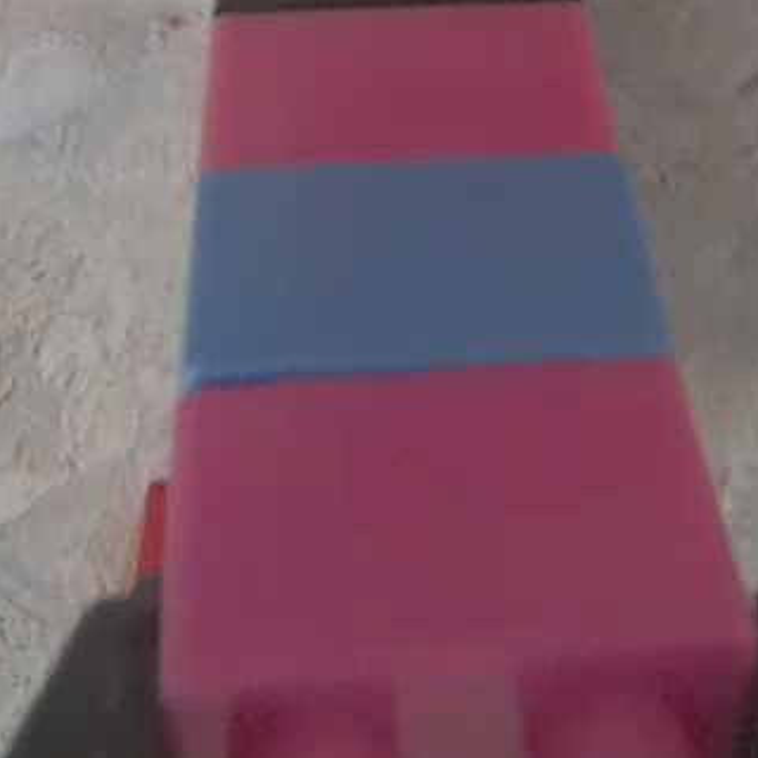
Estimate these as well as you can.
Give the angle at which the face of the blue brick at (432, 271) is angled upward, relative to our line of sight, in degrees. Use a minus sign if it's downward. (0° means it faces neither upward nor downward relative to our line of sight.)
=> 49
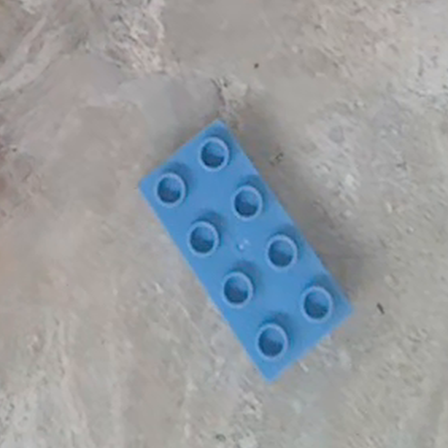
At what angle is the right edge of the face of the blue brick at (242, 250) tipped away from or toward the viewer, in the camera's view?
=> 2 degrees toward
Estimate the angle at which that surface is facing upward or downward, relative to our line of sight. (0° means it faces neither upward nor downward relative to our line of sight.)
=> 2 degrees down
